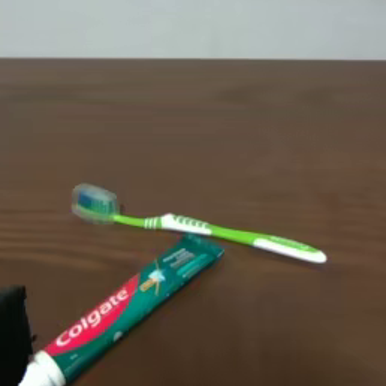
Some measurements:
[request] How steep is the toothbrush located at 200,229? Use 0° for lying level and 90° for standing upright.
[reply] 1 degree
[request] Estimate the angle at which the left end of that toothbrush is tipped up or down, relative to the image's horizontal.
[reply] up by 11 degrees
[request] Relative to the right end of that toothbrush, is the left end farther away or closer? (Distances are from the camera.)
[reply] farther away
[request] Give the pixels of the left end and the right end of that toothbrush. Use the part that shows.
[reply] 70,204 and 326,253
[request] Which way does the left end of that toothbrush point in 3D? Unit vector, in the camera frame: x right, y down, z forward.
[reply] (-0.94, -0.17, 0.29)
